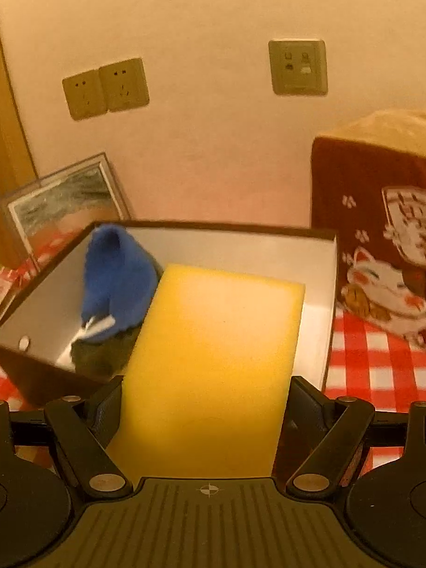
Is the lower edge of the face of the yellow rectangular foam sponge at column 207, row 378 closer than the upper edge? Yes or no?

yes

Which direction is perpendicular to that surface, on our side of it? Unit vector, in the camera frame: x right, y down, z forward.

[-0.04, -0.52, -0.85]

